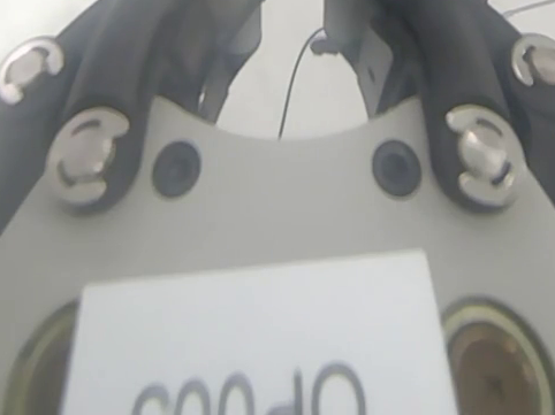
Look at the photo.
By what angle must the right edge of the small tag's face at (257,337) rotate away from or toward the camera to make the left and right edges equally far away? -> Turn it away from the camera by 4 degrees
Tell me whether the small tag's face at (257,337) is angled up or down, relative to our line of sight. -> Up
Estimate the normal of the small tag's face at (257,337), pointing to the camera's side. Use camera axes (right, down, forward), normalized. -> (-0.04, -0.34, -0.94)
